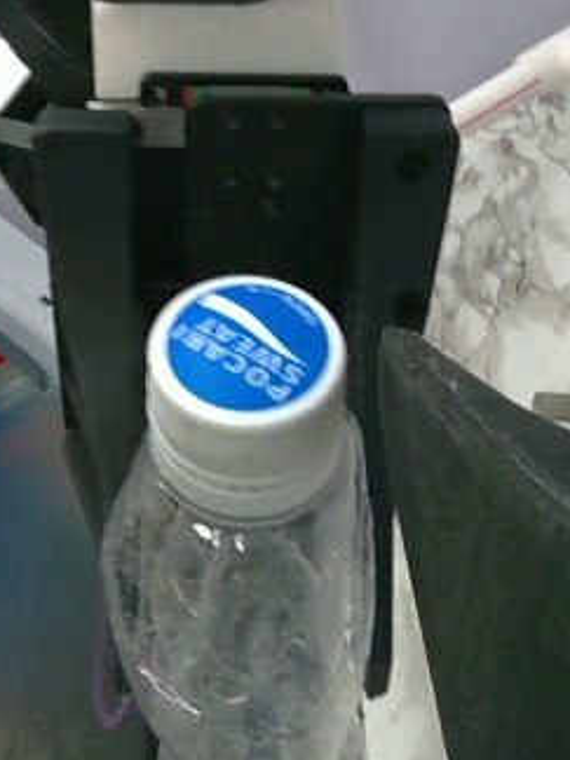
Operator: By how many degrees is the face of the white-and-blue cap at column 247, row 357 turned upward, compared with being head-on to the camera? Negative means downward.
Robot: 38
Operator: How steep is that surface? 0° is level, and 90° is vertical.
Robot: 37°
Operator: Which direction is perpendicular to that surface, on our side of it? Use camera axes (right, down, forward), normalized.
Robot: x=0.02, y=-0.60, z=-0.80
